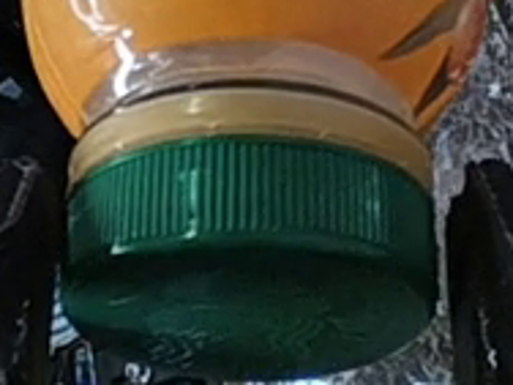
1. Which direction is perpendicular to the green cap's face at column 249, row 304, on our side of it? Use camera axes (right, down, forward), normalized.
[-0.03, 0.78, -0.62]
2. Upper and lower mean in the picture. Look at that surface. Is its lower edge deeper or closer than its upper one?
Deeper.
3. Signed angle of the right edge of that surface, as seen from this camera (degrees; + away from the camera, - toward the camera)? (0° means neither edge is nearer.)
-4
